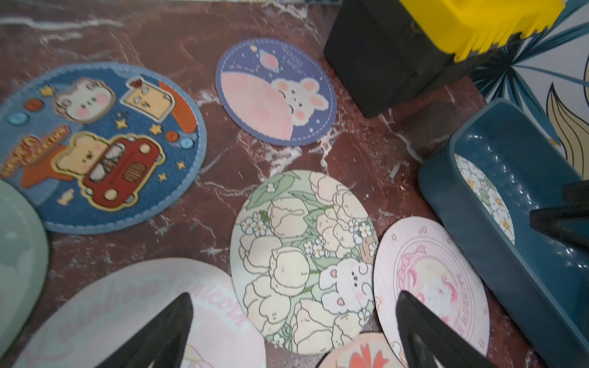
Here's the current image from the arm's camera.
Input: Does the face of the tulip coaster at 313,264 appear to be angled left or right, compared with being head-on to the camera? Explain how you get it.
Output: Normal (right, down, forward): [0.30, -0.35, -0.89]
Result: right
